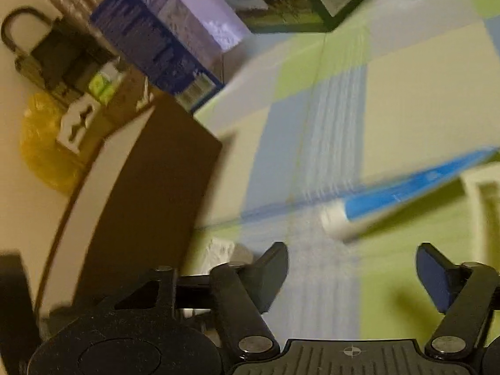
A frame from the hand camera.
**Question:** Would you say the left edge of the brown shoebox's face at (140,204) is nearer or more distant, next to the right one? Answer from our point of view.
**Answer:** Nearer.

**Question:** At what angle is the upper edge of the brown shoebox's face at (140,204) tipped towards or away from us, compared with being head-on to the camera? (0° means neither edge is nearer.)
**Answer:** Away by 6°.

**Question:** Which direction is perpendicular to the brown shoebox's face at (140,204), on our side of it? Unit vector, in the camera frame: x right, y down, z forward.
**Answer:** x=0.72, y=-0.13, z=-0.69

